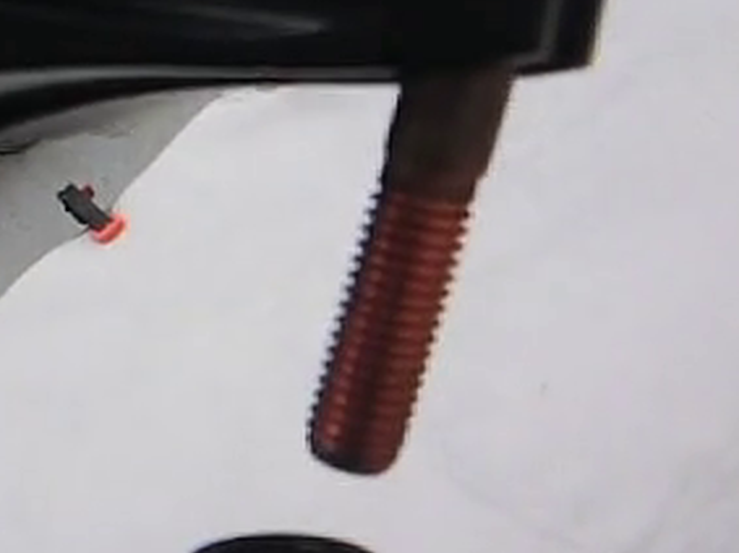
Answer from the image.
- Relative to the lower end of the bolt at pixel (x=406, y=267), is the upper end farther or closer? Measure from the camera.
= Closer
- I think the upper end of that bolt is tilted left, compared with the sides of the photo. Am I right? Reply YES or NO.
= NO
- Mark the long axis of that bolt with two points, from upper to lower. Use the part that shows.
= (x=465, y=55) and (x=349, y=472)
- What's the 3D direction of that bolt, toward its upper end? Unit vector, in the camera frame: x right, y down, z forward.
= (0.25, -0.94, -0.22)
